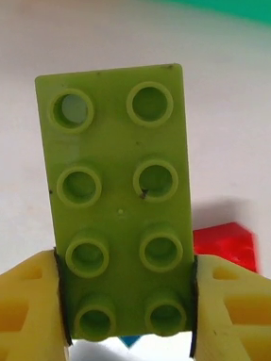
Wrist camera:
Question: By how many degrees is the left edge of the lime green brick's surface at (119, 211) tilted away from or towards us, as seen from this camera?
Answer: away by 2 deg

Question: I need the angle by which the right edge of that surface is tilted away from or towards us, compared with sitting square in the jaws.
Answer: 0 deg

